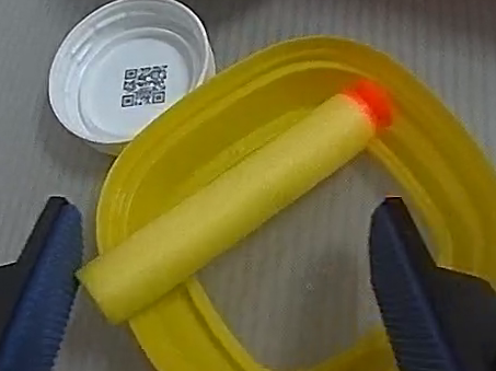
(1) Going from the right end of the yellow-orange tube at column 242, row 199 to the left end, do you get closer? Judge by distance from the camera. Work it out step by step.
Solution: Ends: left column 95, row 302; right column 385, row 91
Axis, right to left (right, down, forward): [-0.78, 0.57, -0.25]
Result: yes
